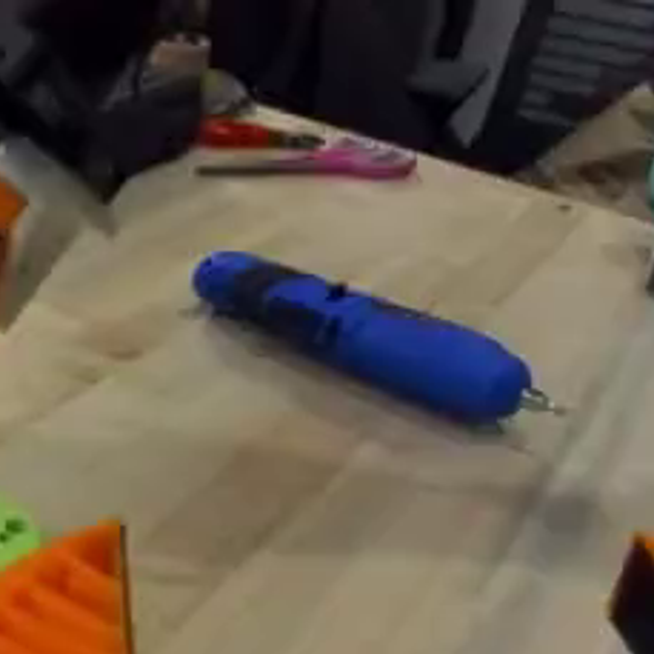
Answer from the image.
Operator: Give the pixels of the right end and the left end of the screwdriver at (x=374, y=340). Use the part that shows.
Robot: (x=562, y=415) and (x=196, y=270)
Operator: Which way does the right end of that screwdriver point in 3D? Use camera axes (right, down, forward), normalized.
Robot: (0.87, 0.36, -0.35)
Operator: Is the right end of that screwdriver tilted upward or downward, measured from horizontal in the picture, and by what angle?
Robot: 22 deg downward
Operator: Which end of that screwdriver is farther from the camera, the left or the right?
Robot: the left end
